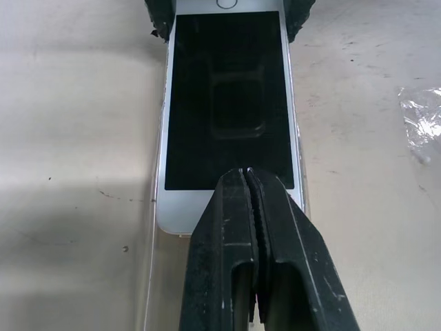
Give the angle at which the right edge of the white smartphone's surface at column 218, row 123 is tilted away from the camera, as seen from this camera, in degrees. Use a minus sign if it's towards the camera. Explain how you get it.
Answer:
Normal (right, down, forward): (-0.03, -0.34, -0.94)
Result: -3
